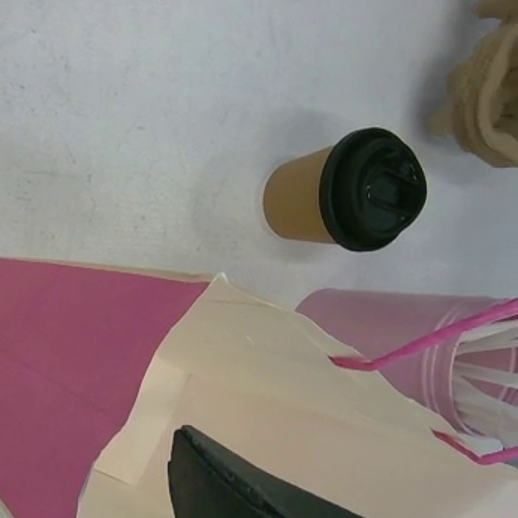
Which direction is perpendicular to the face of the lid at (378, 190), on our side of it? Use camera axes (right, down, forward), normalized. [0.65, 0.00, -0.76]
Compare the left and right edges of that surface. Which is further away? Right
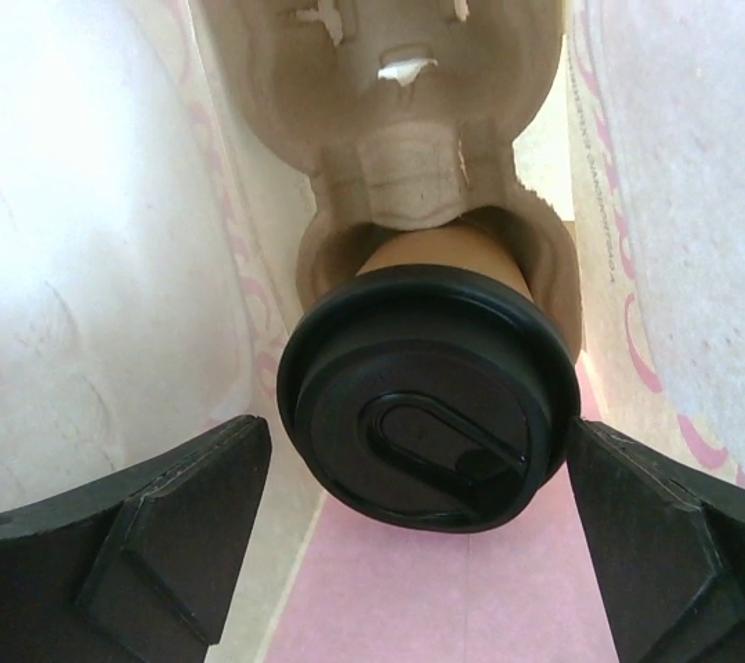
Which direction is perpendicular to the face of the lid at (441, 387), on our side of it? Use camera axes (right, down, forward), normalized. [-0.16, 0.47, -0.87]
